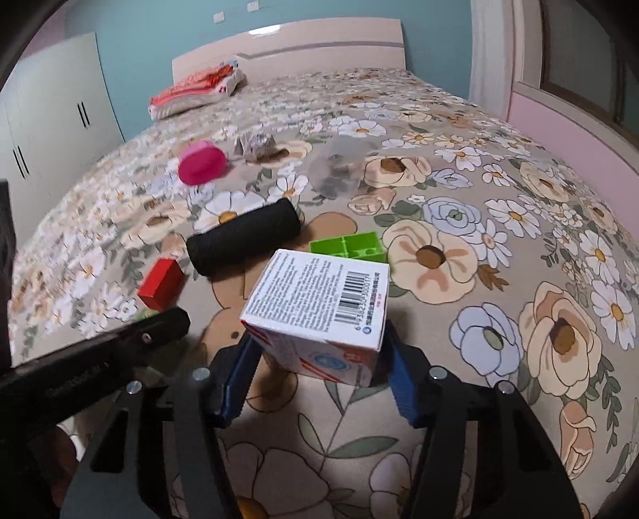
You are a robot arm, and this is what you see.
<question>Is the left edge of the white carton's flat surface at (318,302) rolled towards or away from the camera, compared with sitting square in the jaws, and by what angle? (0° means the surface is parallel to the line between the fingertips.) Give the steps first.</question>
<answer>Normal (right, down, forward): (-0.04, -0.74, -0.67)
Line between the fingertips: (1.00, 0.00, -0.01)
Result: away by 2 degrees</answer>
